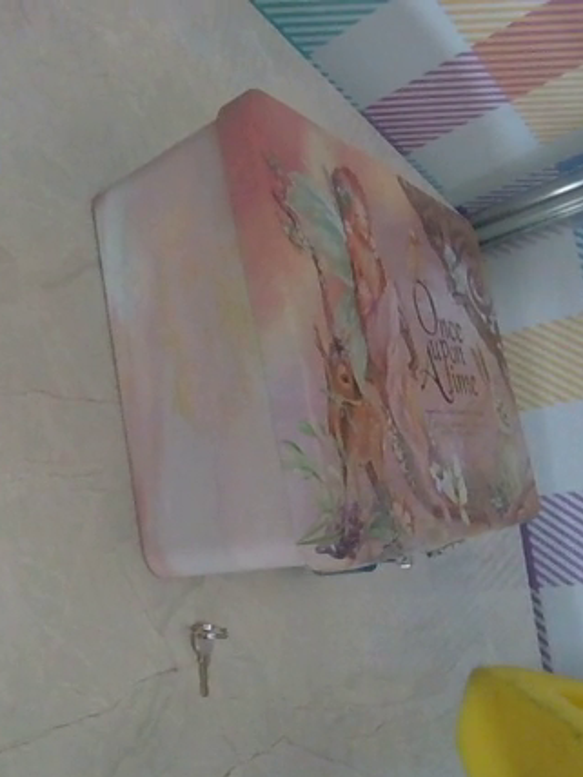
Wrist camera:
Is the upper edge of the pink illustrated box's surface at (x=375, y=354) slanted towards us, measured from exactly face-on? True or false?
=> false
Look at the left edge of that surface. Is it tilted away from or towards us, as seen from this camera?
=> towards
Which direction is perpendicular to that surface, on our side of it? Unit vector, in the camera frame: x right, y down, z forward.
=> [0.85, -0.23, -0.48]
